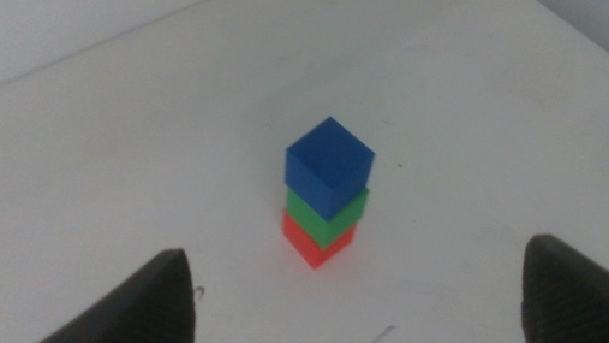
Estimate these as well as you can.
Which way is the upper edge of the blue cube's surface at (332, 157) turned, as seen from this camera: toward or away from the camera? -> away from the camera
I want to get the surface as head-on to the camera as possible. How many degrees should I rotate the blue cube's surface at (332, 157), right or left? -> turn it 7° left
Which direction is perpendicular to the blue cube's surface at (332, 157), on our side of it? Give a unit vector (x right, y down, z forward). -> [0.06, -0.55, -0.83]
